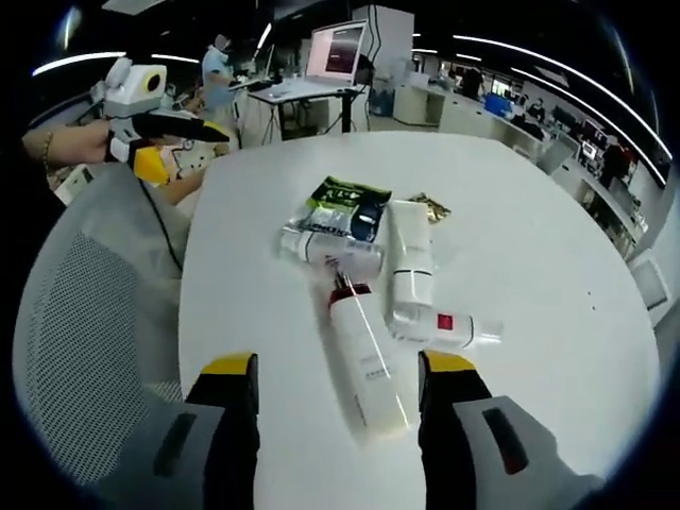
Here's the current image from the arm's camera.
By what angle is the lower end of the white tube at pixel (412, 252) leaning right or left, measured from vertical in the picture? 3° right
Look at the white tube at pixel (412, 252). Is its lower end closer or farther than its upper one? closer
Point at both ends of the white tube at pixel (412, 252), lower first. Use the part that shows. (414, 306) and (408, 199)
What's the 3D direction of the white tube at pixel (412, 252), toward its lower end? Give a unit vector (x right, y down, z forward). [-0.20, 0.66, -0.72]
